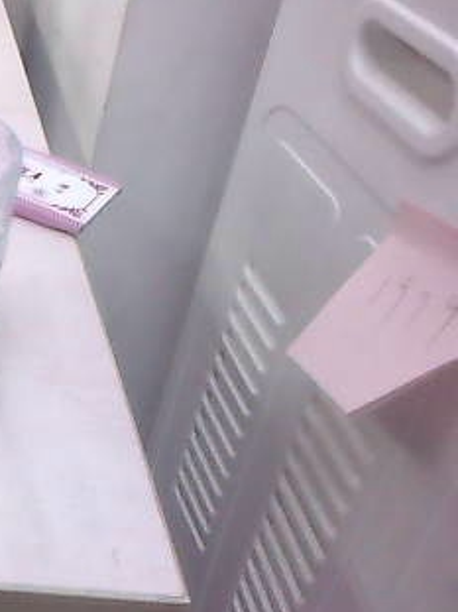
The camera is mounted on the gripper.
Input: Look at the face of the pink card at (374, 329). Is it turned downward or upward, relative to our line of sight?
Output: up
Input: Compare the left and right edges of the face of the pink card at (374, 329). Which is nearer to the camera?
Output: right
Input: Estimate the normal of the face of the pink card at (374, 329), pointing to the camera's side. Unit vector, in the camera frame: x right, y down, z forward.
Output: (-0.66, -0.41, -0.63)
